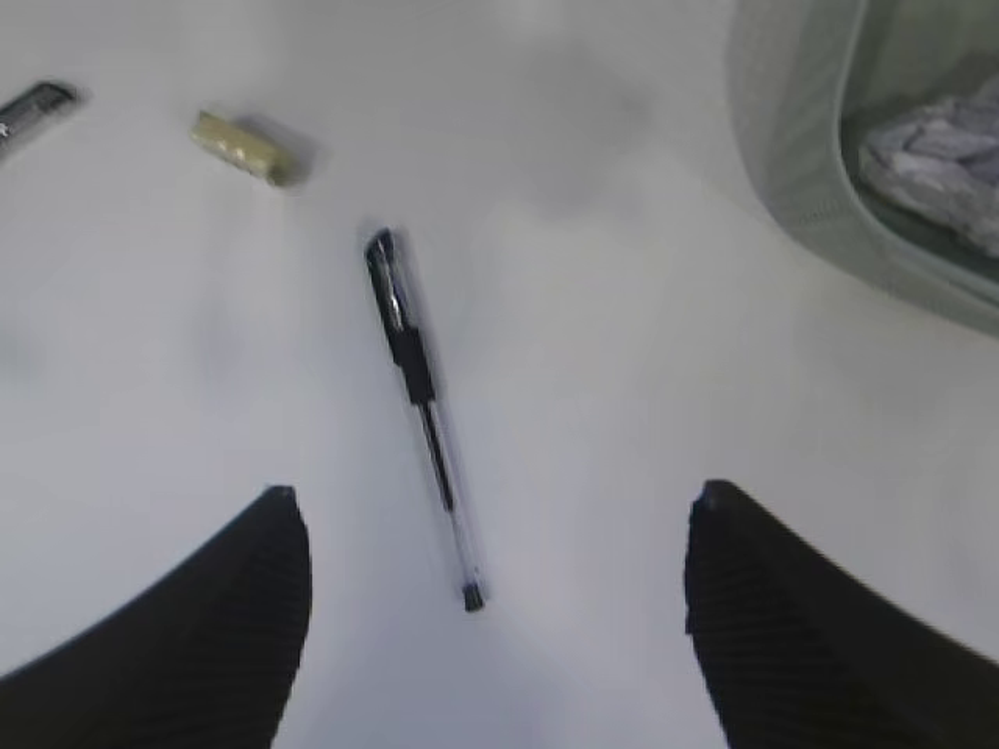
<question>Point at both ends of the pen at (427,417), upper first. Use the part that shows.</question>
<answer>(375,232) and (480,609)</answer>
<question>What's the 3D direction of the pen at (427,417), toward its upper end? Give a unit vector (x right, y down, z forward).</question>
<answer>(-0.26, -0.96, -0.12)</answer>
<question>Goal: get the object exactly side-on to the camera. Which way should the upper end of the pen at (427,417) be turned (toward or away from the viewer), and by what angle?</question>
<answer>turn it away from the viewer by 9°</answer>
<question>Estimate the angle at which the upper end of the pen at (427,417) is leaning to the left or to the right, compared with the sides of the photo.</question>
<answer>left by 16°</answer>
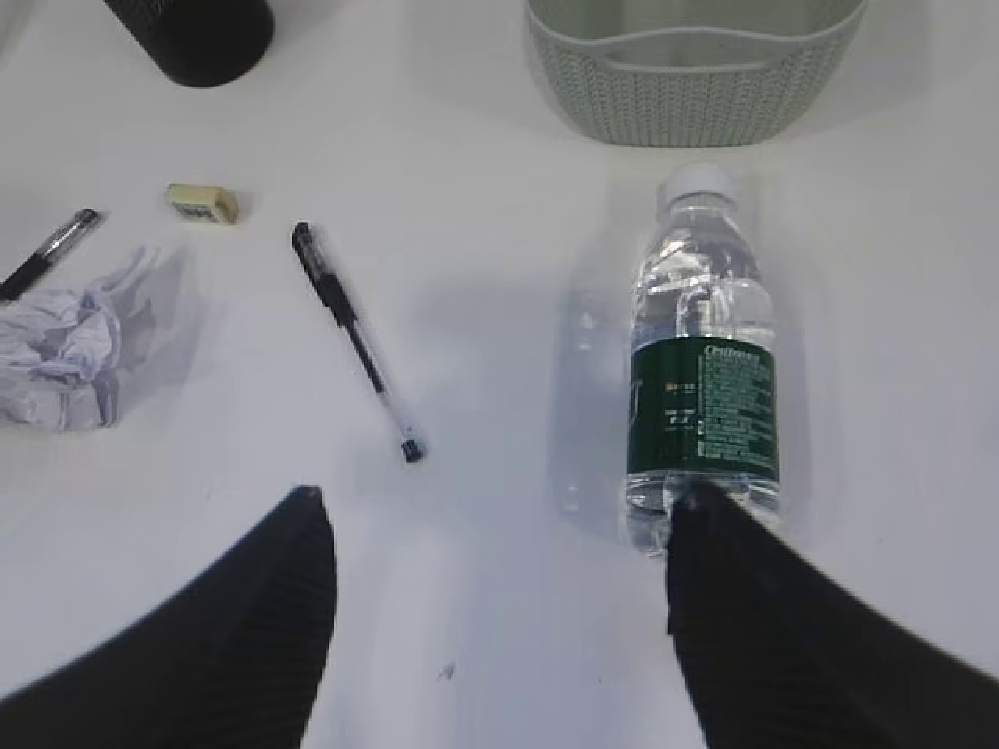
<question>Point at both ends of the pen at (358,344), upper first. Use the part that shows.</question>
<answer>(295,225) and (420,460)</answer>
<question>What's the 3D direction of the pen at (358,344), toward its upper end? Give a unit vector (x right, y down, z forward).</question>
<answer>(-0.49, -0.82, 0.30)</answer>
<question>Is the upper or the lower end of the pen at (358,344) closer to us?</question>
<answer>lower</answer>
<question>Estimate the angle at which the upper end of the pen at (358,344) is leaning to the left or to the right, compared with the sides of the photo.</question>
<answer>left by 28°</answer>
